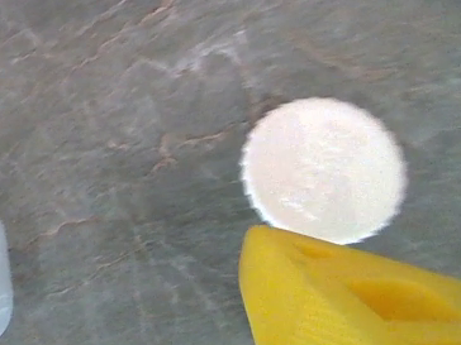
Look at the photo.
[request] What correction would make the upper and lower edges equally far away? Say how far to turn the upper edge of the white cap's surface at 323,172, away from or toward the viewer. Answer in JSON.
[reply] {"turn": "away", "degrees": 4}
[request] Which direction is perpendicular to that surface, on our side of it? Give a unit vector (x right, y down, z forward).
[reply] (-0.01, 0.08, -1.00)
